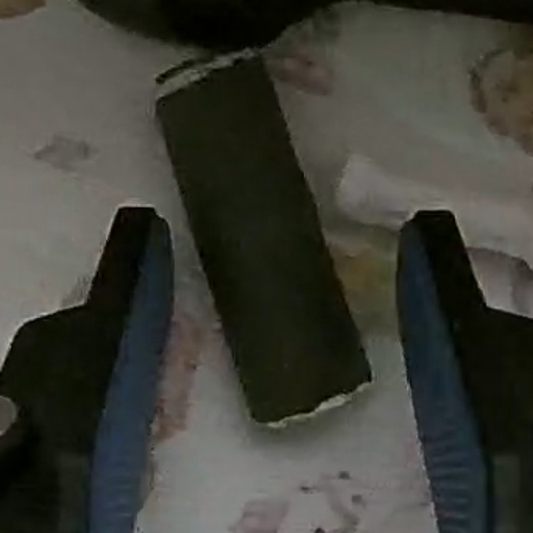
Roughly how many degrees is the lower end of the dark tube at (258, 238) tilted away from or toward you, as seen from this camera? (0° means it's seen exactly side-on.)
6 degrees toward me
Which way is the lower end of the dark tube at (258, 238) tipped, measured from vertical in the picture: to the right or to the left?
To the right
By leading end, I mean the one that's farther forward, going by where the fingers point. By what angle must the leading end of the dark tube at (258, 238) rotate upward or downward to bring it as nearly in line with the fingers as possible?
Turn it 54 degrees downward
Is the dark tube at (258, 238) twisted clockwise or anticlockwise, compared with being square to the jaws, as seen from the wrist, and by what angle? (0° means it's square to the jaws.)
22 degrees anticlockwise
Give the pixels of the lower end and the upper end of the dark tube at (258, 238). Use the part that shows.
(316, 416) and (202, 59)
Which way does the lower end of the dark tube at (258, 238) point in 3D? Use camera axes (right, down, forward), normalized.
(0.30, 0.95, -0.07)
